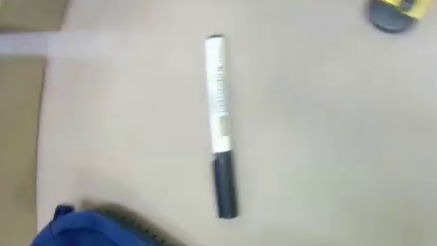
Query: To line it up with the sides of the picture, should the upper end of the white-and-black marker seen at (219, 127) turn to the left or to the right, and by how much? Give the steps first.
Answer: Ends: upper (215, 35); lower (228, 218)
Result: turn it 4 deg right
